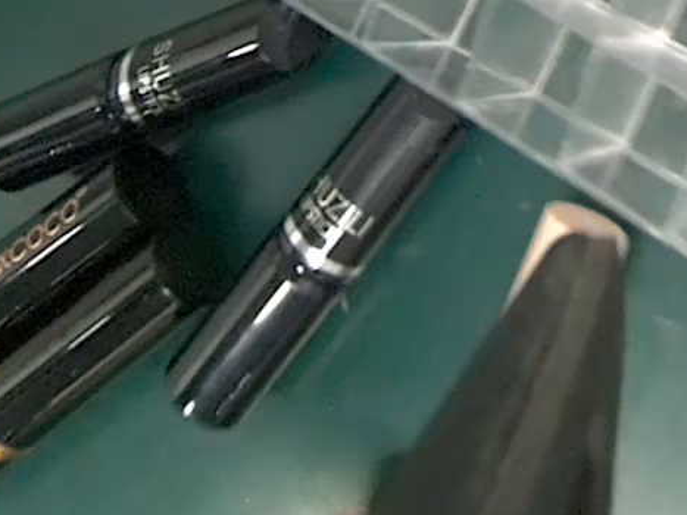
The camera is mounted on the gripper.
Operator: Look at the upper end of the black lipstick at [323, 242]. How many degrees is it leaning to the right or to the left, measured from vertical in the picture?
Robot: right by 37 deg
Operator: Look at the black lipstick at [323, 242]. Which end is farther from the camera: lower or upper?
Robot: lower
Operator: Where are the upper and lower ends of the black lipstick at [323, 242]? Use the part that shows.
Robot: [432, 94] and [191, 419]
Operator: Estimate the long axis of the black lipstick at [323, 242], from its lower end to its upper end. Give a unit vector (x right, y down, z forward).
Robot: [0.55, -0.71, -0.43]
